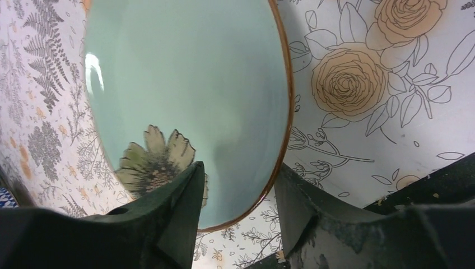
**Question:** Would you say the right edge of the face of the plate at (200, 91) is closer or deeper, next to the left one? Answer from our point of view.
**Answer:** Closer

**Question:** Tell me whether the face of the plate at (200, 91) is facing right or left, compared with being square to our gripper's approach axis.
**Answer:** Left

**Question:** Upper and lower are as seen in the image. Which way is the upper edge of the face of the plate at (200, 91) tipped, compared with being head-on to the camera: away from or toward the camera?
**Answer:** Toward the camera

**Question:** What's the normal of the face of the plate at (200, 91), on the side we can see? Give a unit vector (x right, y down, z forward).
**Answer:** (-0.48, 0.26, -0.84)

